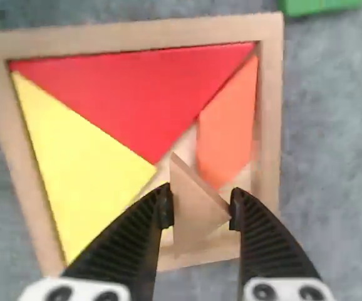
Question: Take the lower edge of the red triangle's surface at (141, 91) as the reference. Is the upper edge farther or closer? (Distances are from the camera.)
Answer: Closer

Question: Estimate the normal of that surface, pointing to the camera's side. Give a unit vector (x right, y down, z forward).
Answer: (0.16, 0.34, -0.92)

